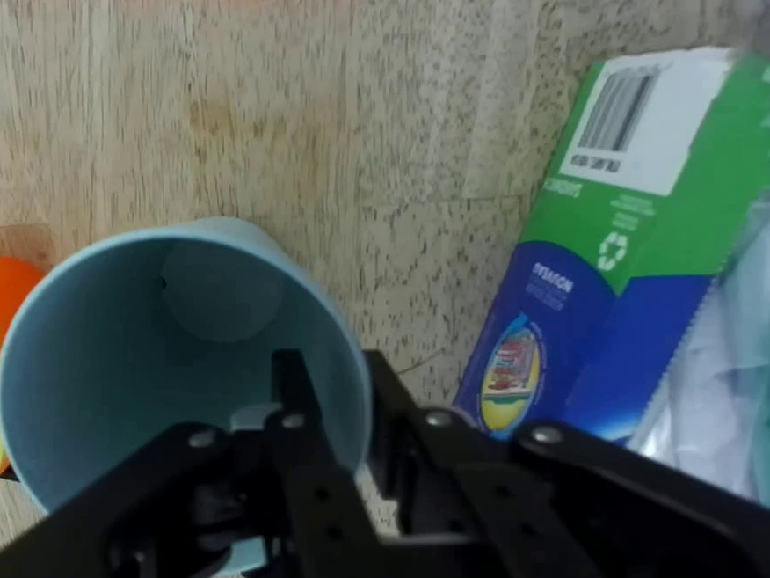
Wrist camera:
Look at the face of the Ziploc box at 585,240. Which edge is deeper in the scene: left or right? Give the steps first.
Normal (right, down, forward): [-0.94, -0.23, -0.26]
Result: left
